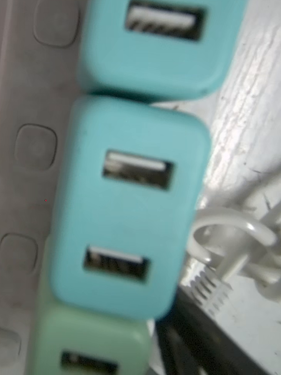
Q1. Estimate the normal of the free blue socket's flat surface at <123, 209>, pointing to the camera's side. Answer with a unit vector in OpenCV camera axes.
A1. (0.23, 0.30, -0.93)

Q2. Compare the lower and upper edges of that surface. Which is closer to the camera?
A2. upper

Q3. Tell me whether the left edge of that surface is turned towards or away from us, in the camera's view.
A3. towards

